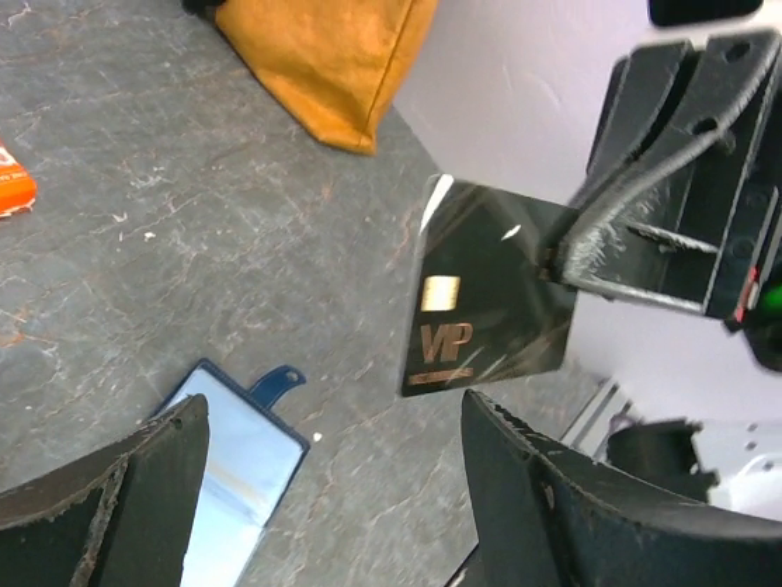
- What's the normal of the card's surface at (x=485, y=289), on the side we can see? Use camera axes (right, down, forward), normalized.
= [0.70, 0.15, -0.70]
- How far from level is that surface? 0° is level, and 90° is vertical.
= 41 degrees
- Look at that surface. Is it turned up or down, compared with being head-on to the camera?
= down
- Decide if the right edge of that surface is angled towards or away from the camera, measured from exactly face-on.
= away
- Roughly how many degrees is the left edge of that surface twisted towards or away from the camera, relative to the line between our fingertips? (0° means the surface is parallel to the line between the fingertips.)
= 39 degrees towards
